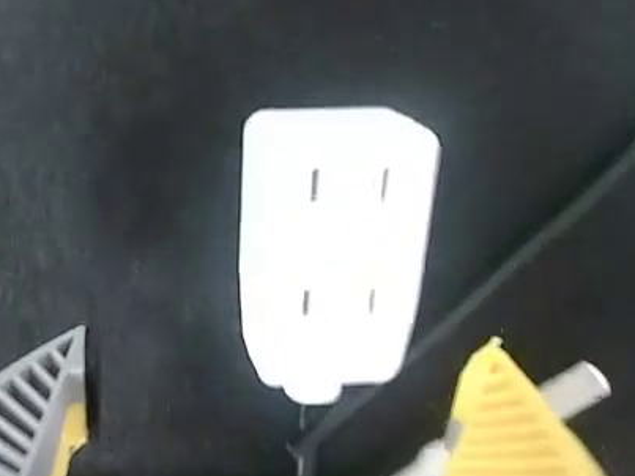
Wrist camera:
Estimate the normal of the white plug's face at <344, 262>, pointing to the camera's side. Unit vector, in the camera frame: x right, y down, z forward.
x=0.21, y=0.31, z=-0.93
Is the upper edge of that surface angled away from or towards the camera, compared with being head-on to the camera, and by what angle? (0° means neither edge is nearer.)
21 deg towards
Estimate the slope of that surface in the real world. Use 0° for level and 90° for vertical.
6 deg
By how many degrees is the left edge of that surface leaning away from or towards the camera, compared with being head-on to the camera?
15 deg towards
